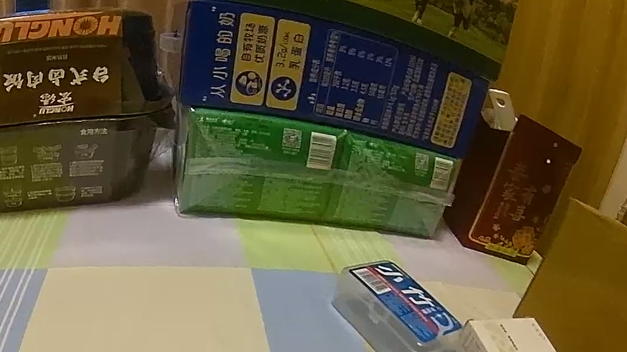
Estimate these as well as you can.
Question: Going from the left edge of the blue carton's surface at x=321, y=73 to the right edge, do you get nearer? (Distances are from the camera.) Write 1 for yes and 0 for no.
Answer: 0

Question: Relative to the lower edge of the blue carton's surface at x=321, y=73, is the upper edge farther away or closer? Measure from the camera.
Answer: Closer.

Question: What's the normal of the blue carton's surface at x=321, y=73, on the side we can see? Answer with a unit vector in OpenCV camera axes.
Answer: (0.31, 0.37, -0.88)

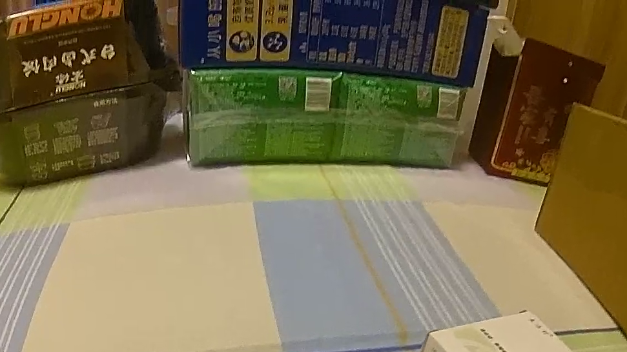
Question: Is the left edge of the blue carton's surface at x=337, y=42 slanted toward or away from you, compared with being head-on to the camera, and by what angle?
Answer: 15° toward.

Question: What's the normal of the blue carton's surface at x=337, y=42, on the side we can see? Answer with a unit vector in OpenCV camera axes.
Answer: (0.22, 0.39, -0.89)

